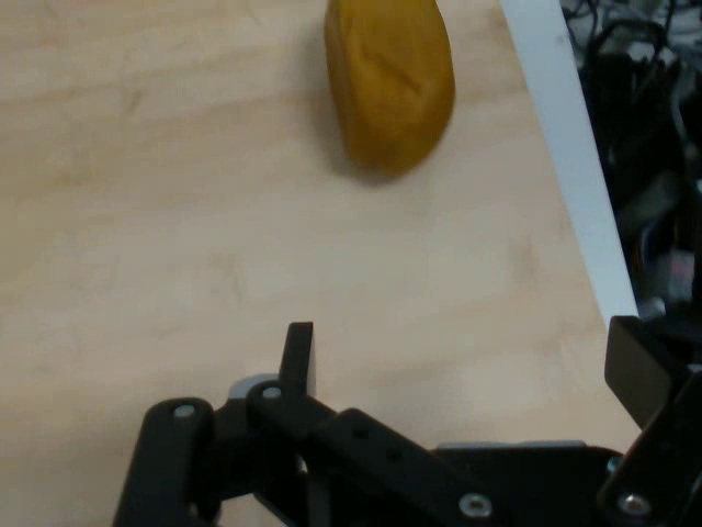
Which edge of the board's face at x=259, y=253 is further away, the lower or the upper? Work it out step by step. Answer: Normal (right, down, forward): [0.04, -0.28, -0.96]
Result: Upper
